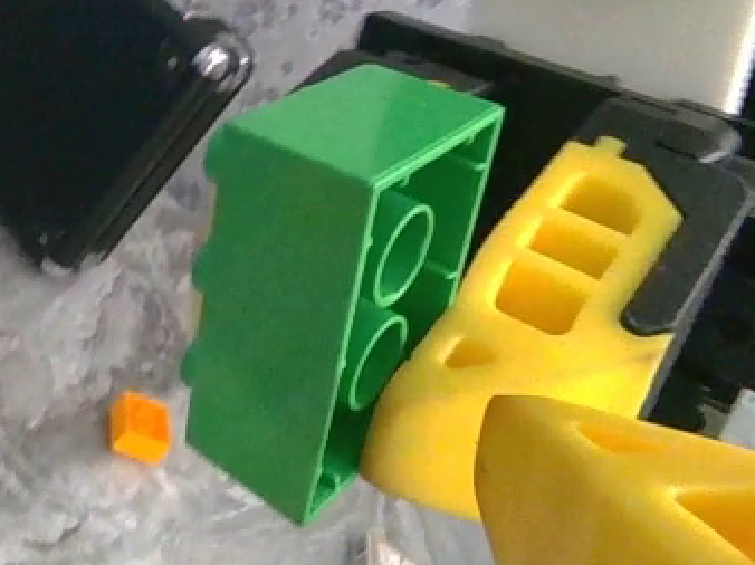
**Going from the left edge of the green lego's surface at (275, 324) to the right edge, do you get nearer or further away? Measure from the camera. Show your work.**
Normal (right, down, forward): [-0.44, 0.44, -0.78]
Result: Nearer

